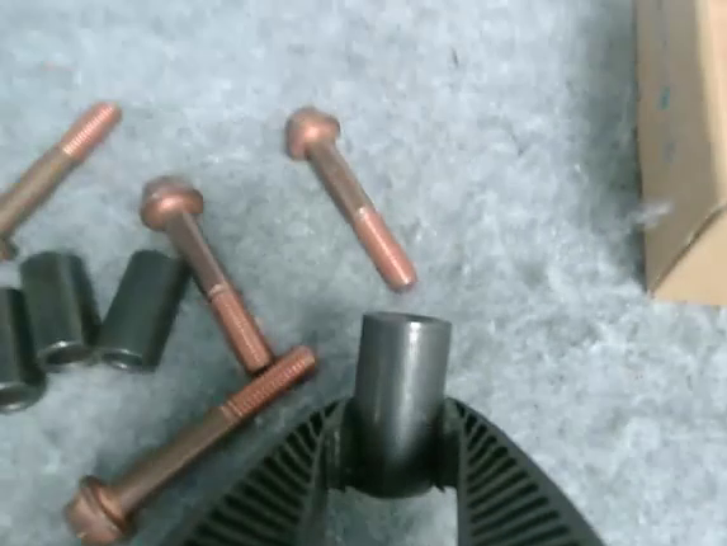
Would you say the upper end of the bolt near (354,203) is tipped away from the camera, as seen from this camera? yes
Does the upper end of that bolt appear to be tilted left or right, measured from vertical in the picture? left
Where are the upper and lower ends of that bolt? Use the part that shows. (297,110) and (407,288)
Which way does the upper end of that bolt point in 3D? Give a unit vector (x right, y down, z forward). x=-0.47, y=-0.79, z=0.39
